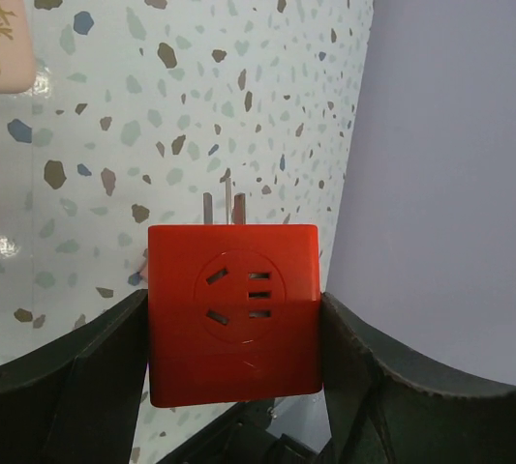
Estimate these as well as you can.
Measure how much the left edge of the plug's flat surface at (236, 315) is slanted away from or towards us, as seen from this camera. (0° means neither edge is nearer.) 7 degrees towards
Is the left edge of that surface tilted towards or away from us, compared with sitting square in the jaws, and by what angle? 8 degrees towards
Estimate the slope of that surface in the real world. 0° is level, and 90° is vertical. 50 degrees
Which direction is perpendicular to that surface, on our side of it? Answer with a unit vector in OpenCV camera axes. (0.17, -0.09, -0.98)
